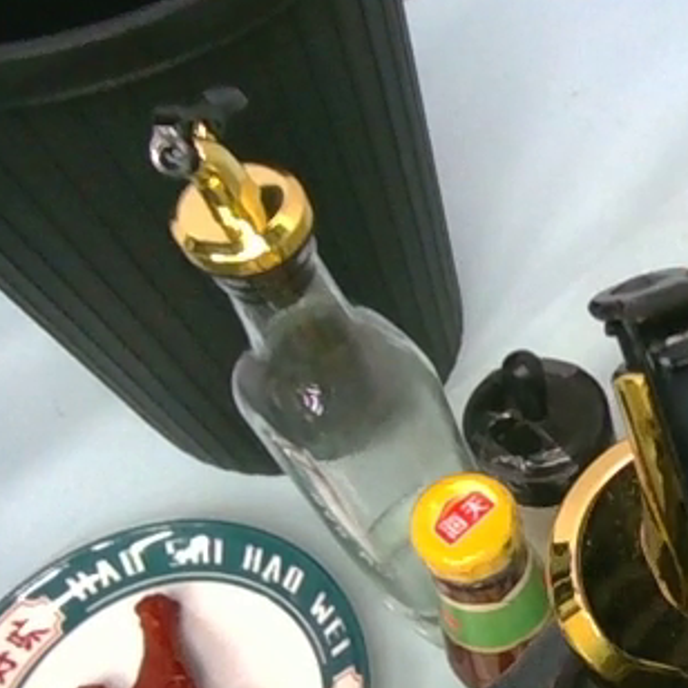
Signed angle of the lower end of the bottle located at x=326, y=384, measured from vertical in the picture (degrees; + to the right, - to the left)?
25
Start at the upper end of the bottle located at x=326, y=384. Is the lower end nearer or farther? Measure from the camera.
farther
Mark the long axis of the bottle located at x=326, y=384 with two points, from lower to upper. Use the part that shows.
x=442, y=634 and x=193, y=96
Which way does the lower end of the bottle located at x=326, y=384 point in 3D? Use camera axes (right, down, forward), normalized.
(0.27, 0.72, 0.64)
